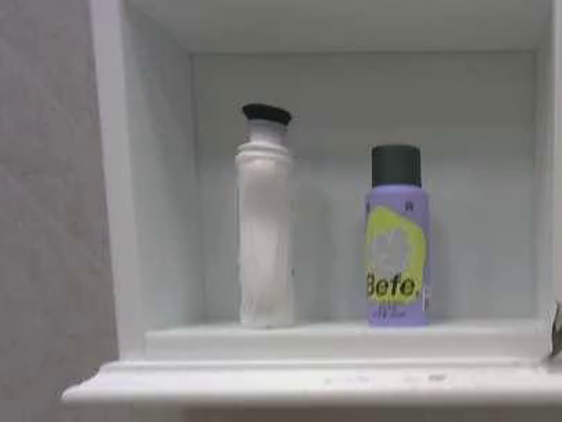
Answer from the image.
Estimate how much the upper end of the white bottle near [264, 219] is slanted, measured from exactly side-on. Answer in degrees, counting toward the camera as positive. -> -7
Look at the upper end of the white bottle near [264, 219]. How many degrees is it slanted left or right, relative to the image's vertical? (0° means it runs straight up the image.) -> Left by 3°
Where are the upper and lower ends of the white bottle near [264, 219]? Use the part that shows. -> [259, 104] and [269, 326]
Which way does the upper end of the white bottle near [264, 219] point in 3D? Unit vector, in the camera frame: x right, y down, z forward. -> (-0.01, -0.99, 0.13)
